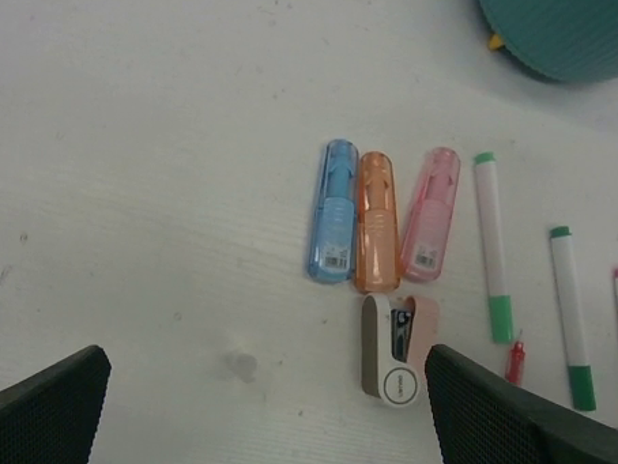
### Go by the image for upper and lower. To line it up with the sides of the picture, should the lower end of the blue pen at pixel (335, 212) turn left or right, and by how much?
Turn it right by 4 degrees

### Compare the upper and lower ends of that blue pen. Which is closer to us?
The lower end

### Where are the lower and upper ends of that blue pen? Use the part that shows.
(330, 282) and (340, 139)

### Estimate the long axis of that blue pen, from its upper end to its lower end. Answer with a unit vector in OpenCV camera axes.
[-0.08, 0.97, -0.25]

